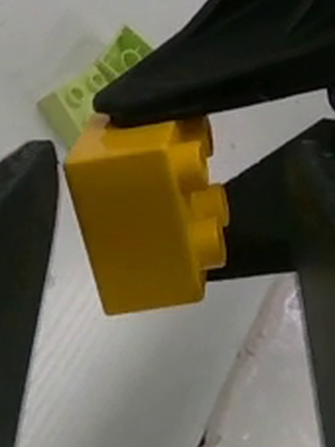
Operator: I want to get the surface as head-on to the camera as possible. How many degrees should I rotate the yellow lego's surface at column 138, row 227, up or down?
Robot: Turn it up by 30 deg
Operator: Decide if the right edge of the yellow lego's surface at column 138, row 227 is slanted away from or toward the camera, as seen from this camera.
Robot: Toward the camera
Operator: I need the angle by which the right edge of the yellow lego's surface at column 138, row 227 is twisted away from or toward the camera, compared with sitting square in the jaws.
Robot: Toward the camera by 5 deg
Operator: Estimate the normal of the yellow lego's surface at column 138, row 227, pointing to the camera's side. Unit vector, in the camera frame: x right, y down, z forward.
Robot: x=-0.12, y=0.49, z=-0.86
